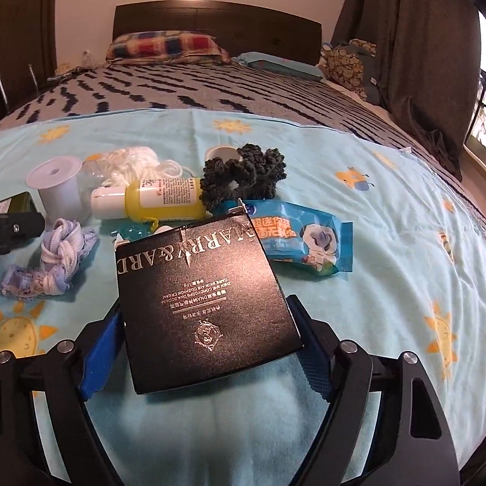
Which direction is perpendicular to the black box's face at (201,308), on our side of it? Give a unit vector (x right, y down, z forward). x=0.03, y=-0.51, z=-0.86
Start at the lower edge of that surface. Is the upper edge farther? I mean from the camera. Yep.
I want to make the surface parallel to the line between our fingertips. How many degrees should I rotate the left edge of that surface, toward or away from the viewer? Turn it 6° toward the viewer.
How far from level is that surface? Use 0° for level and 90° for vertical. 14°.
